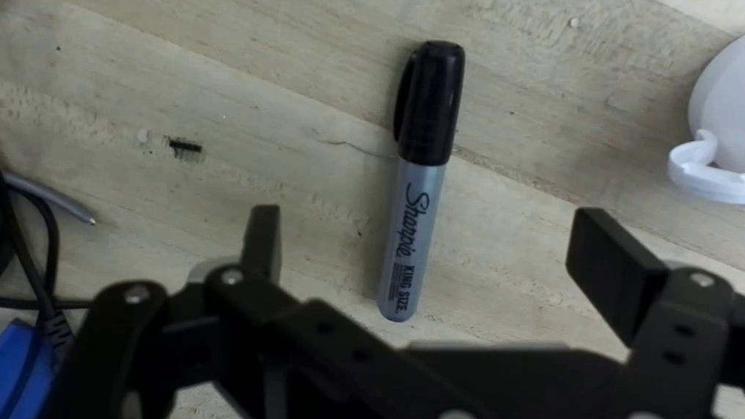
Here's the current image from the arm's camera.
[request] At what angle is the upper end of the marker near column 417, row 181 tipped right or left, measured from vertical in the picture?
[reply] Right by 8 degrees.
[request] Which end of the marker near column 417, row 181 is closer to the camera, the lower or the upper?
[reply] The upper end.
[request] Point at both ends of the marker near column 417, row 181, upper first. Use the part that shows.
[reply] column 437, row 41 and column 397, row 321
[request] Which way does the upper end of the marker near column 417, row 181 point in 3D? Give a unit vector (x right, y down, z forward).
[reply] x=0.10, y=-0.87, z=-0.48
